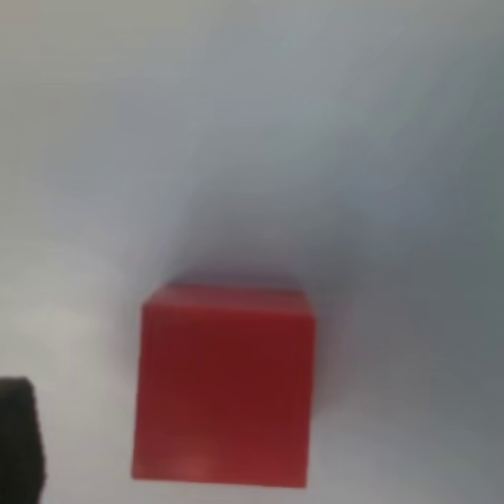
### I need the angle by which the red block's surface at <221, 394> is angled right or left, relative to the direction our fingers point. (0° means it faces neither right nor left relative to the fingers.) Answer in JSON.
{"direction": "none", "degrees": 0}

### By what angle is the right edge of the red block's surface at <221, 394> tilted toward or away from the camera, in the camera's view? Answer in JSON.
{"direction": "toward", "degrees": 4}

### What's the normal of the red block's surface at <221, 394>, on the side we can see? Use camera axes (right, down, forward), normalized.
x=-0.02, y=0.01, z=-1.00

